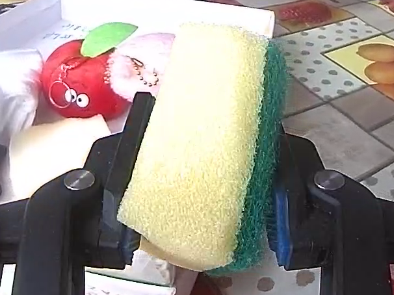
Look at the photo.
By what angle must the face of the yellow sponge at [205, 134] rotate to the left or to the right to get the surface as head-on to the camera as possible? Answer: Turn it left by 4°
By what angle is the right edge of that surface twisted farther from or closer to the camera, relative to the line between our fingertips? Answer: Farther by 3°
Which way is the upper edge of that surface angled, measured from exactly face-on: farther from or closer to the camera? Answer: Farther
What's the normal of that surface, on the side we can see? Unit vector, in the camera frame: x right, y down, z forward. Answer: x=0.05, y=-0.38, z=-0.93
